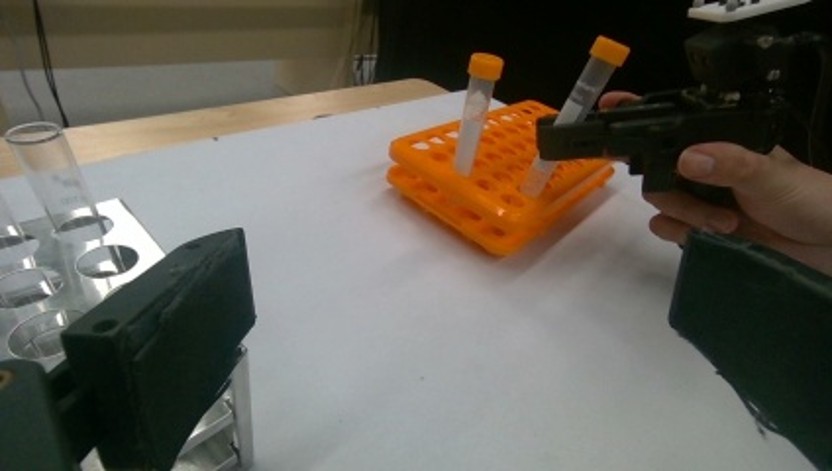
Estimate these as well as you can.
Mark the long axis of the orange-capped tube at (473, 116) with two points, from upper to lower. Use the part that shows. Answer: (489, 53) and (459, 174)
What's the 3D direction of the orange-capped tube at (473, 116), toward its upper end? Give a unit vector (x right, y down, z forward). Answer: x=0.15, y=-0.80, z=-0.58
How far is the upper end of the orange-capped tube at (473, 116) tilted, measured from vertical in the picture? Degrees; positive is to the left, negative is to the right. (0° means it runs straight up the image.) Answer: -14
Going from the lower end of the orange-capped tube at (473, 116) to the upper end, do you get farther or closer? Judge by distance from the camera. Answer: closer
